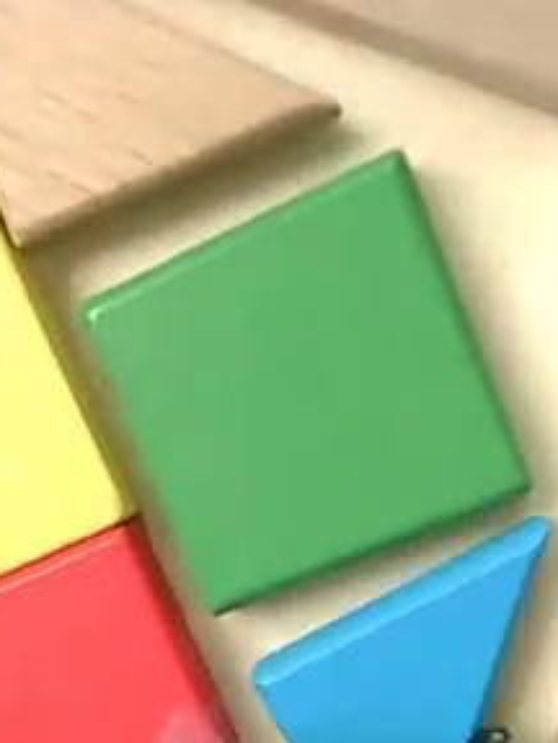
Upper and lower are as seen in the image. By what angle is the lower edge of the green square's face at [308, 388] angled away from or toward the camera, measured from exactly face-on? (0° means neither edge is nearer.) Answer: 1 deg away
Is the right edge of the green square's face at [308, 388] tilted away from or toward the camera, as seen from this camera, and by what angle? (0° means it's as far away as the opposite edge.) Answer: 3 deg toward
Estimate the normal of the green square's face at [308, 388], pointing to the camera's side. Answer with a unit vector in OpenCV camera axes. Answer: (-0.08, 0.01, -1.00)
